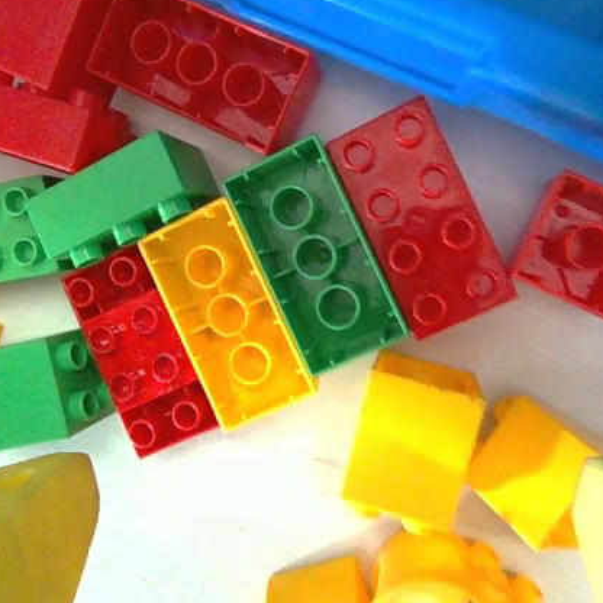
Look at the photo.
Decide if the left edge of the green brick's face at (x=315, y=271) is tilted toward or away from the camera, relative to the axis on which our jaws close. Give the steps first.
Normal (right, down, forward): (-0.24, 0.09, -0.97)
Line between the fingertips: (1.00, 0.01, -0.06)
Result: Away.
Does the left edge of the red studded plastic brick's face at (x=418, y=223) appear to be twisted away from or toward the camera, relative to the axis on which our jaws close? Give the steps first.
Normal (right, down, forward): (-0.20, 0.09, -0.98)
Line between the fingertips: (1.00, 0.01, -0.06)
Result: Away.
